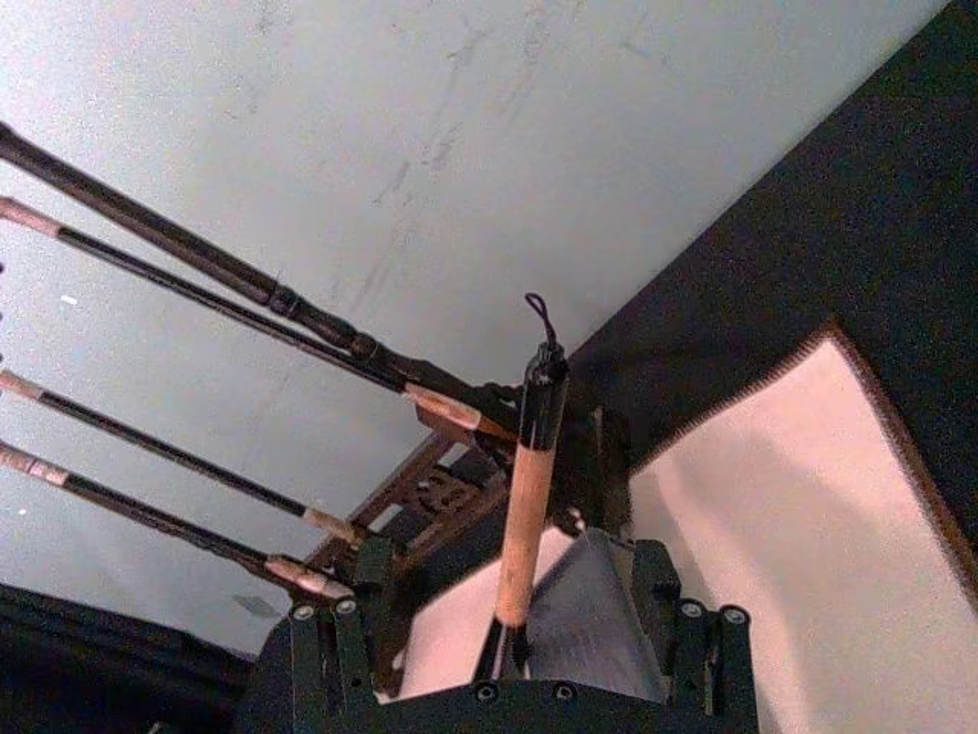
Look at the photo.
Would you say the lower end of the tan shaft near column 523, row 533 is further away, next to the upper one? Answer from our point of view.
yes
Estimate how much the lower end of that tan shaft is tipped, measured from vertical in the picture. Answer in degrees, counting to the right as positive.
-8
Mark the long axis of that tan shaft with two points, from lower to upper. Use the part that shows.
column 509, row 626 and column 535, row 447
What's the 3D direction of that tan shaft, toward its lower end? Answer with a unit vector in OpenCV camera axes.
[-0.09, 0.91, 0.41]
